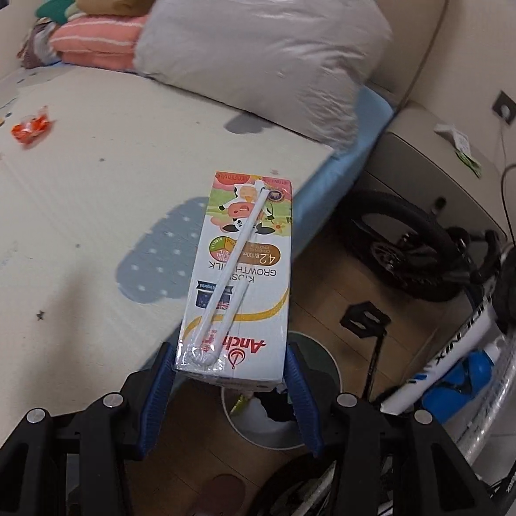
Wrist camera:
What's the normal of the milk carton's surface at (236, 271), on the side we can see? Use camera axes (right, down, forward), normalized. [0.15, -0.44, -0.88]
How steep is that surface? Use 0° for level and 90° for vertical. 3 degrees
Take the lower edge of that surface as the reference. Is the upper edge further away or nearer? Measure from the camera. further away
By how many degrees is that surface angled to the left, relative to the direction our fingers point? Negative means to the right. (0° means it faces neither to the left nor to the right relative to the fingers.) -4
